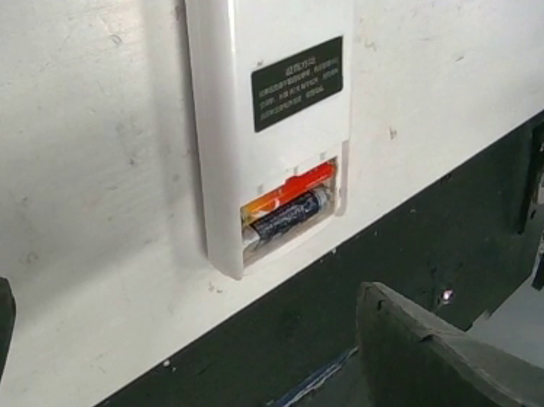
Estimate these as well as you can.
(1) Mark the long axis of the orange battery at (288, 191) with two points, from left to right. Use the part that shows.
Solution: (241, 217) and (336, 165)
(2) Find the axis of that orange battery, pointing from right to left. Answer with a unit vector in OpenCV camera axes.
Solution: x=-0.68, y=0.37, z=-0.63
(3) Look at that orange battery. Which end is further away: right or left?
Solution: right
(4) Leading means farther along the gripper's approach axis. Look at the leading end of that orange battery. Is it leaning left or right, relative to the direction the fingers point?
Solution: right
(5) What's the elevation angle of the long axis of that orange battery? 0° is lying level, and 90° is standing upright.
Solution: 0 degrees
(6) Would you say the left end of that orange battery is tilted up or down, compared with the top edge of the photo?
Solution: down
